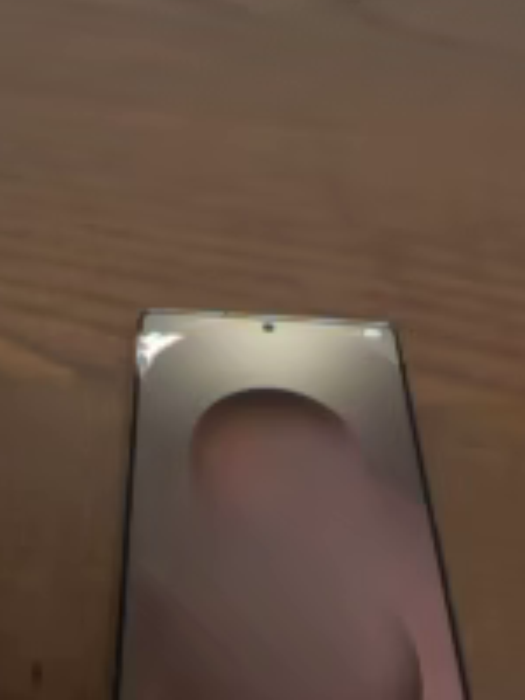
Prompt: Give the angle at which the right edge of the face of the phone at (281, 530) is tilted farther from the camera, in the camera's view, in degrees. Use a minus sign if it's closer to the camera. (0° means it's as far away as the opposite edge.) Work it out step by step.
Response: Normal (right, down, forward): [0.14, -0.69, -0.71]
Result: 11

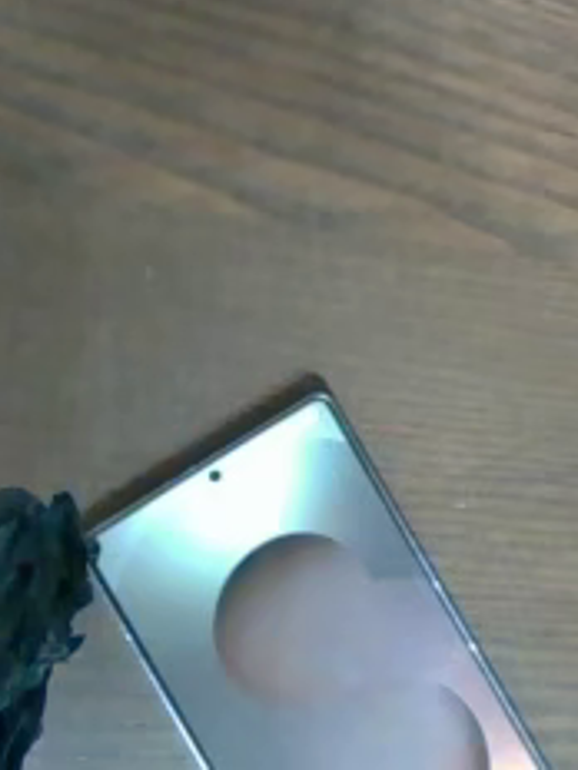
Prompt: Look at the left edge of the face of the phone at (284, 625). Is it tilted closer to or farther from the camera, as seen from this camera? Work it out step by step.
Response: Normal (right, down, forward): [0.23, -0.07, -0.97]
Result: Closer to the camera

